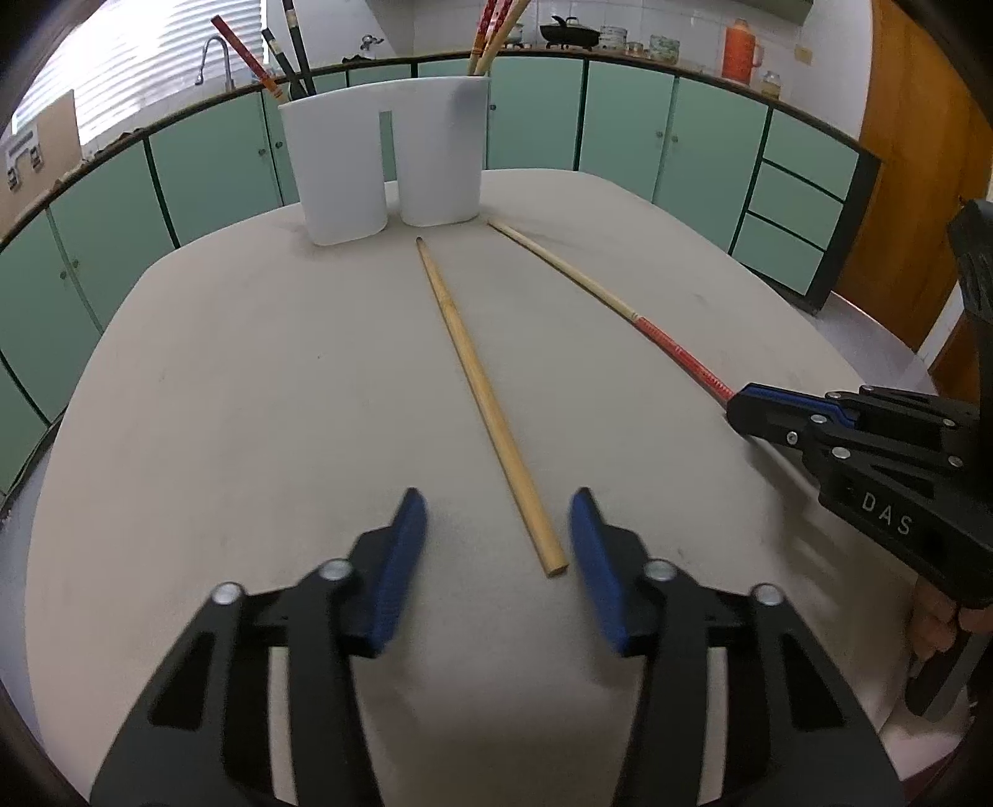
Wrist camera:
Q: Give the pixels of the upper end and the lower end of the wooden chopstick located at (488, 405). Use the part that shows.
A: (419, 237) and (559, 574)
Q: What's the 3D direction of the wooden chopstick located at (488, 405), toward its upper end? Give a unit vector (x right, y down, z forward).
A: [-0.32, -0.72, 0.62]
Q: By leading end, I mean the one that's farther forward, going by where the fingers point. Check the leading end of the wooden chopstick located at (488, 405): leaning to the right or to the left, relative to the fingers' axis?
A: Left.
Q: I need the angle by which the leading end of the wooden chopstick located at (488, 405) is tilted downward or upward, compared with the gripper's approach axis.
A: 35° up.
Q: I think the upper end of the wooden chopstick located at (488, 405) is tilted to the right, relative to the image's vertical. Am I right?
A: No.
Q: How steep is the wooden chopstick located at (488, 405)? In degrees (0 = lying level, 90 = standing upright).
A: 0°.
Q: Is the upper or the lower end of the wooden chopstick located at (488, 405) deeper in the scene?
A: Upper.
